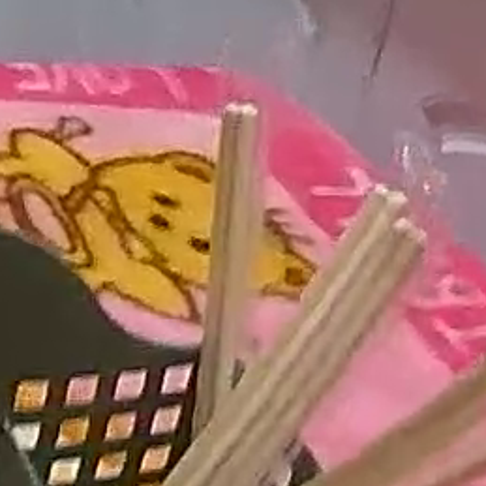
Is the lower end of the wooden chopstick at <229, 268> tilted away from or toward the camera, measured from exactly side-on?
away from the camera
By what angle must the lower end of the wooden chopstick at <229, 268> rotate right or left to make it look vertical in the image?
turn it 7 deg right
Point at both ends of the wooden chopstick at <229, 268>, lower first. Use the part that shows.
<209, 433> and <247, 102>
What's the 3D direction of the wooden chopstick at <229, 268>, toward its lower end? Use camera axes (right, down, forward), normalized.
x=-0.10, y=0.98, z=0.19
